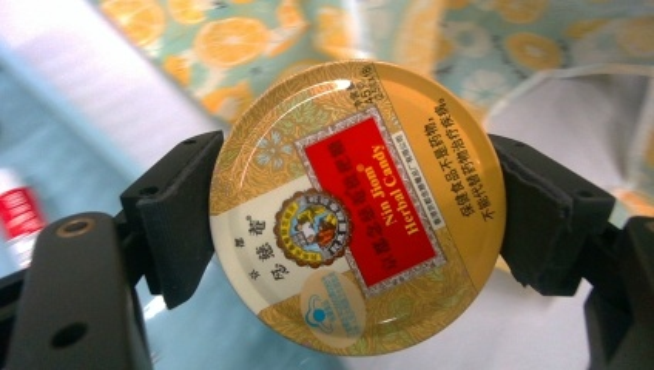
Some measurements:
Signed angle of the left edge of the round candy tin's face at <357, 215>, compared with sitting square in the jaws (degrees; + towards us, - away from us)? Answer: 0
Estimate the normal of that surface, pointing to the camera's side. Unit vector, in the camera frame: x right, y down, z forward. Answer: x=0.00, y=0.02, z=-1.00
